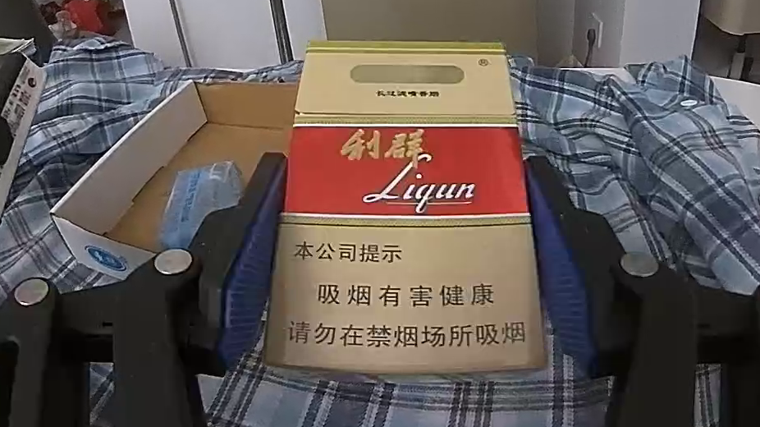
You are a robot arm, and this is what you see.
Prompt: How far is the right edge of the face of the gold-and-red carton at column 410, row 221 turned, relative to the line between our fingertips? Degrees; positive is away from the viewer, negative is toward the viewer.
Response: 0

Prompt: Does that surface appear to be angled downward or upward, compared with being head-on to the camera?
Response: Up.

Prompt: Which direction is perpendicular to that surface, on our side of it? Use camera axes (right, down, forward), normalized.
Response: [-0.04, -0.38, -0.92]

